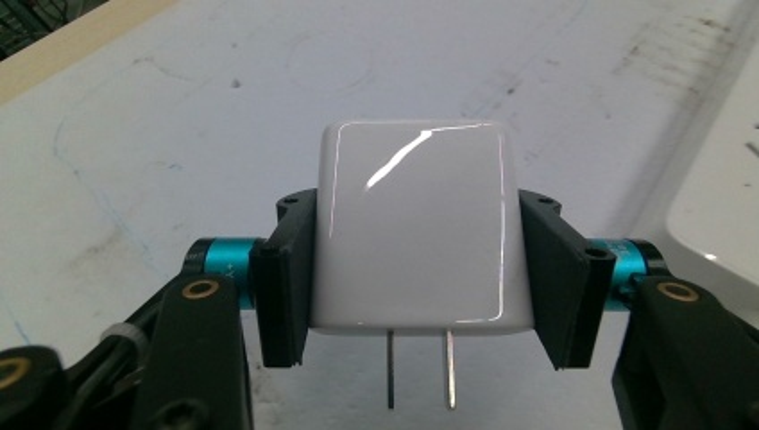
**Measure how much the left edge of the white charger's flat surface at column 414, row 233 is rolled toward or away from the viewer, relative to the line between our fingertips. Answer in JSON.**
{"direction": "away", "degrees": 2}

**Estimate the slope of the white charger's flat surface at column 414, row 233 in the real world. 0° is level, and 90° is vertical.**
10 degrees

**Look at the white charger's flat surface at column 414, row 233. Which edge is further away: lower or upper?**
the upper edge

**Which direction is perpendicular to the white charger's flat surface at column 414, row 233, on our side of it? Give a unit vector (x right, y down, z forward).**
x=-0.04, y=-0.28, z=-0.96

